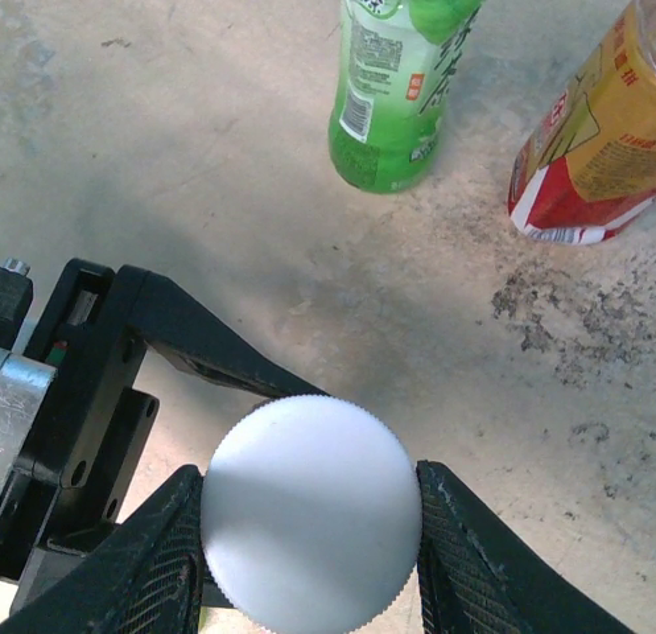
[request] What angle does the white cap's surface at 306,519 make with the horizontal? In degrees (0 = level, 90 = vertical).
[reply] 5°
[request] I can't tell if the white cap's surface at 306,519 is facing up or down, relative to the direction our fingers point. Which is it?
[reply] up
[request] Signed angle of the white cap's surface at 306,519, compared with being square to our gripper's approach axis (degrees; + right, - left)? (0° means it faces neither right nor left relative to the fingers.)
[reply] 1
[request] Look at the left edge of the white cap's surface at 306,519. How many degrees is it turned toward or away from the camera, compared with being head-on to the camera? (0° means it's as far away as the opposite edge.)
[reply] 0°
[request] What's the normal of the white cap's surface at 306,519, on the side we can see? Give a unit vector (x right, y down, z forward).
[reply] (0.04, -0.21, -0.98)
